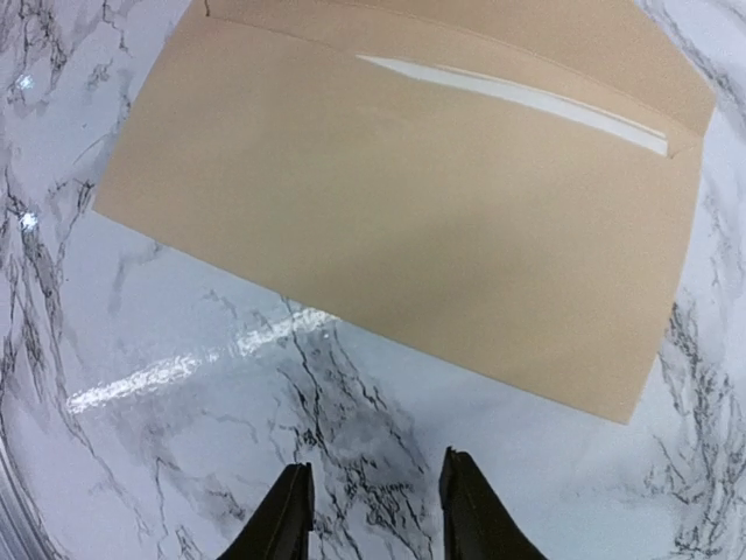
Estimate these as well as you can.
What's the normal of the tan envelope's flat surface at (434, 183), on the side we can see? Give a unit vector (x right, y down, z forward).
[-0.11, -0.02, -0.99]
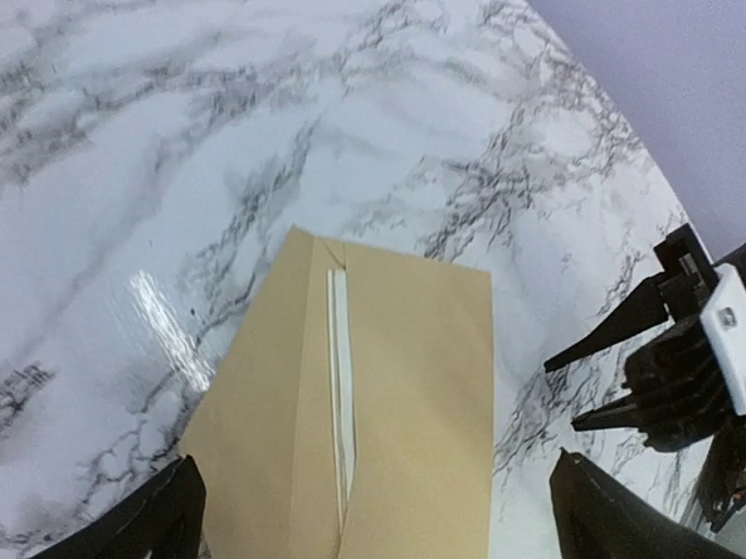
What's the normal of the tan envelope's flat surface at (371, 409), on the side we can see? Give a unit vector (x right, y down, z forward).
[0.37, -0.30, -0.88]
